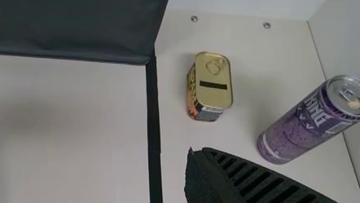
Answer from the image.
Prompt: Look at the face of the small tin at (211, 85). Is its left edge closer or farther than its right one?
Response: closer

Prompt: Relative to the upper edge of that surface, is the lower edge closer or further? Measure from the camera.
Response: closer

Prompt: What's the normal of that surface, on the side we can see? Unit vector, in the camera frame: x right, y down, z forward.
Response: x=0.24, y=-0.52, z=-0.82

